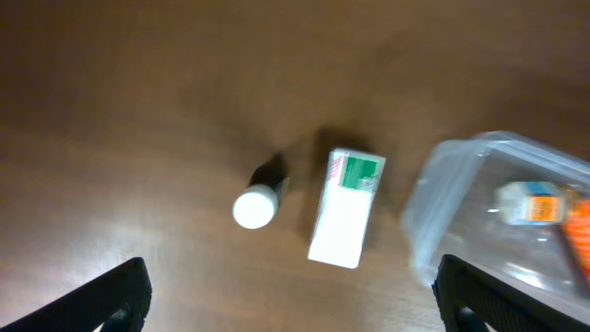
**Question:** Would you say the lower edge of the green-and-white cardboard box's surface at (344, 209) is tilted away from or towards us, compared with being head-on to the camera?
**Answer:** Away from us.

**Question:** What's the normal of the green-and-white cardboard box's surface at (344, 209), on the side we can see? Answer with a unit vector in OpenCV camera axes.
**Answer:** [-0.09, 0.18, -0.98]

